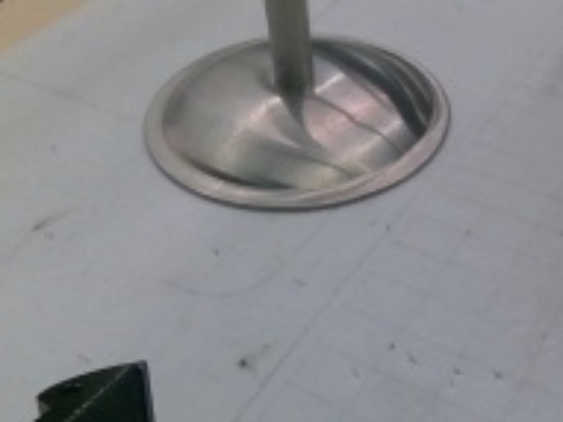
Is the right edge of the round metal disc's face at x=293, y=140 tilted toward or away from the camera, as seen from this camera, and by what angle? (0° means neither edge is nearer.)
toward the camera by 9°
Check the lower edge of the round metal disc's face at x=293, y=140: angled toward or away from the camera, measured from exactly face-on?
toward the camera
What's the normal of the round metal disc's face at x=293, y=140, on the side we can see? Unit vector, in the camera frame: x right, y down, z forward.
x=-0.12, y=-0.73, z=-0.67
